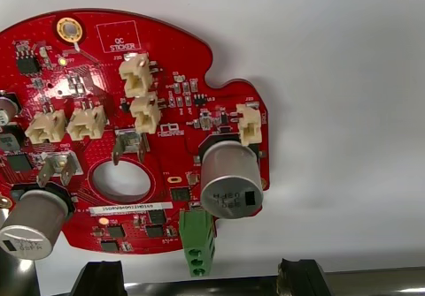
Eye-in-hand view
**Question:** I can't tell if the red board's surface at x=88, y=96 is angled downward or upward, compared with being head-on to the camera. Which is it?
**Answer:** Down.

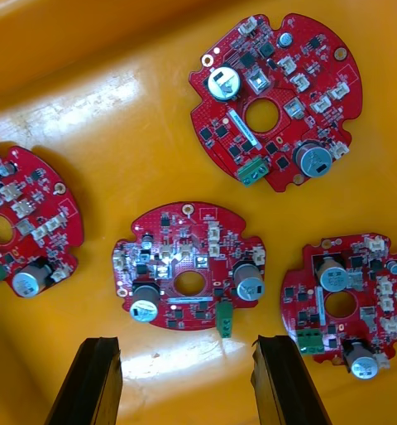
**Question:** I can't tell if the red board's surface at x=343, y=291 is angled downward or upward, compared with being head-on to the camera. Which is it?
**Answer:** Down.

